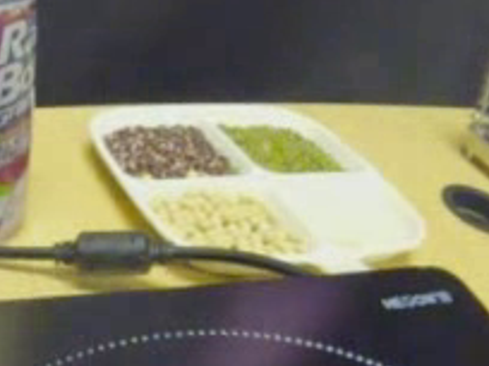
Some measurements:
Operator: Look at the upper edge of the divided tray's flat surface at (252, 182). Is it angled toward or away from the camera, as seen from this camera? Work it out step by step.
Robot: Normal (right, down, forward): [0.19, -0.86, -0.48]
Result: Away from the camera.
